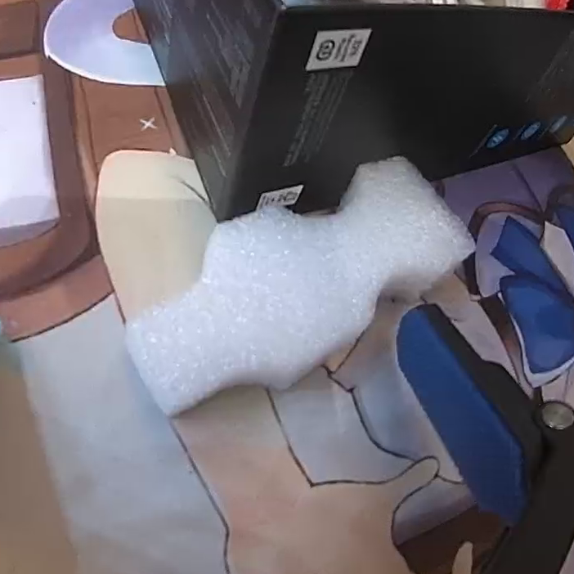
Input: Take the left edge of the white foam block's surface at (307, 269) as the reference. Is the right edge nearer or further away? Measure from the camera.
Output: Further away
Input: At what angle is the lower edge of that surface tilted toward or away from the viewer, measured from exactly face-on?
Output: Toward the viewer by 25 deg
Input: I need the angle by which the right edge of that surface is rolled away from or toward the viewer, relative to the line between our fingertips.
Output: Away from the viewer by 6 deg
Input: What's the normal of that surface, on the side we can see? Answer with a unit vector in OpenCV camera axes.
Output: (0.28, -0.37, -0.89)
